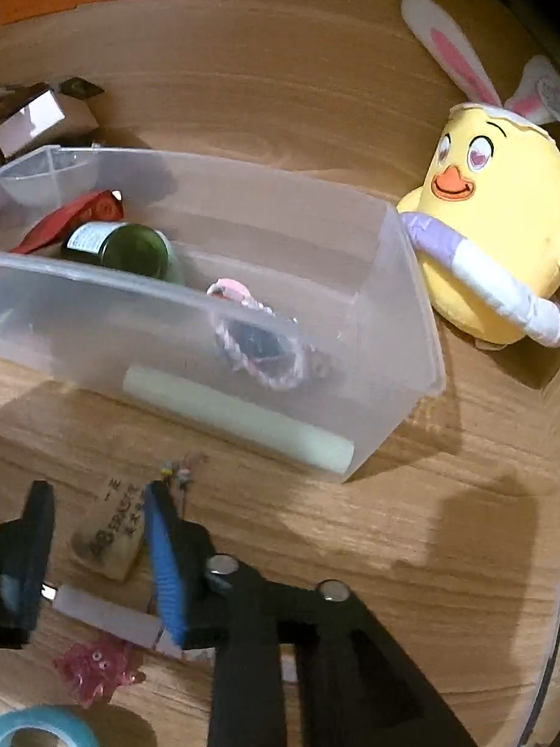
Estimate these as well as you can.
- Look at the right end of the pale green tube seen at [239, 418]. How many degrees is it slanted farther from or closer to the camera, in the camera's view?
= 0 deg.
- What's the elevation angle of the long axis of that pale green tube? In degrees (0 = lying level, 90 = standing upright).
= 3 deg.
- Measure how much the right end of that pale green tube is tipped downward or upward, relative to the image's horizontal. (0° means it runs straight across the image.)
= 21 deg down.
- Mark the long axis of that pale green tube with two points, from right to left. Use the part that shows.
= [351, 462] and [125, 375]
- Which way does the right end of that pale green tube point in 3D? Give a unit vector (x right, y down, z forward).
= [0.94, 0.33, 0.06]
